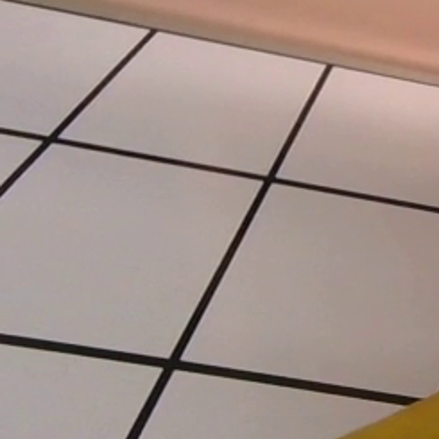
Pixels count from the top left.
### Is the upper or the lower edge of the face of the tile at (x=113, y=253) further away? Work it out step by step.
Normal (right, down, forward): [-0.10, -0.68, -0.73]
Result: Upper.

